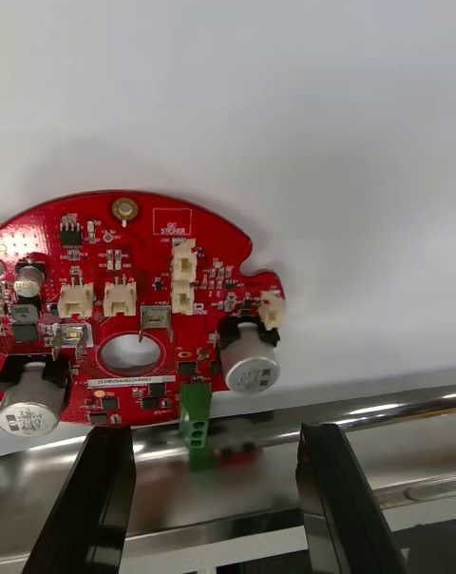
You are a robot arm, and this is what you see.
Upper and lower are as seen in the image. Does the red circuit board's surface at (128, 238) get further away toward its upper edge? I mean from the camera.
No.

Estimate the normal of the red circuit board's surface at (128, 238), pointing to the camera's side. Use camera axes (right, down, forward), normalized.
x=0.17, y=0.60, z=-0.78

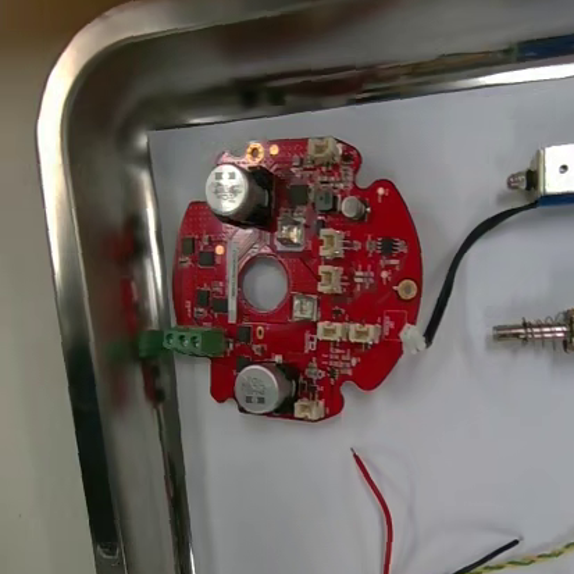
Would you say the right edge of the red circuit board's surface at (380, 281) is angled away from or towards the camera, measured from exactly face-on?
Towards.

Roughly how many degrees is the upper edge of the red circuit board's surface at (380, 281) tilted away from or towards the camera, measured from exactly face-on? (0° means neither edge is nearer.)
4° away.

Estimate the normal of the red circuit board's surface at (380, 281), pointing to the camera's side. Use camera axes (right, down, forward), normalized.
x=-0.41, y=-0.06, z=-0.91

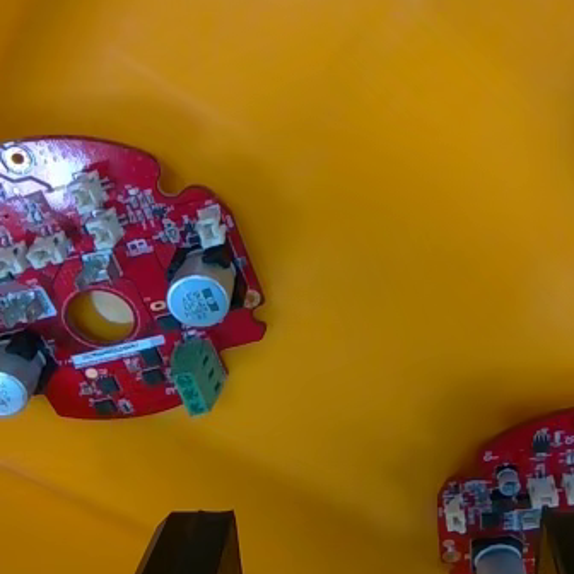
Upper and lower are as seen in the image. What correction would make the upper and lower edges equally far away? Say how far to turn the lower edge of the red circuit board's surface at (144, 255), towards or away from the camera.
Turn it 31° towards the camera.

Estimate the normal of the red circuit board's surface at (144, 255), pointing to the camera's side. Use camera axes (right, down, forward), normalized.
x=-0.04, y=0.54, z=-0.84

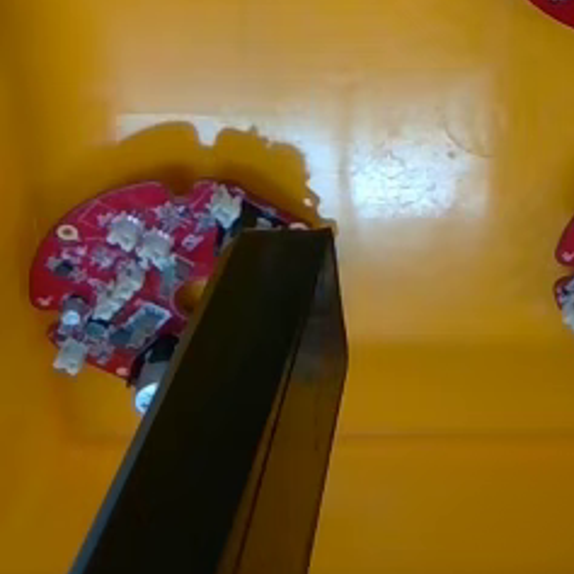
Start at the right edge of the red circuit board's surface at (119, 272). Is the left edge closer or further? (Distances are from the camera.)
Further.

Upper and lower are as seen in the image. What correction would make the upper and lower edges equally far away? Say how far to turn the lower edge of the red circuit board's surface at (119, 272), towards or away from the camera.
Turn it 46° towards the camera.

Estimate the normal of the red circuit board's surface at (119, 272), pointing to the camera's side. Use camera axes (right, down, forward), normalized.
x=-0.10, y=0.72, z=-0.68

